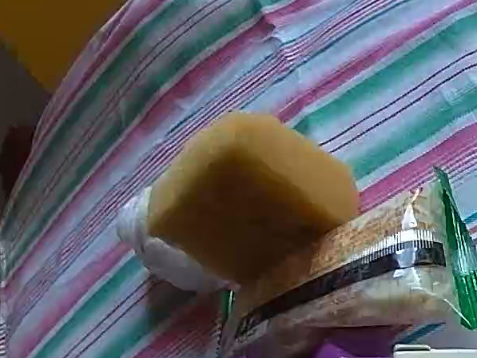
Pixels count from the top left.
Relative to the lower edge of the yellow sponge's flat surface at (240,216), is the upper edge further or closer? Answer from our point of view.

closer

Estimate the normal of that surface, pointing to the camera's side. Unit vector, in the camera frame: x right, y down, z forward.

x=-0.08, y=0.67, z=-0.74

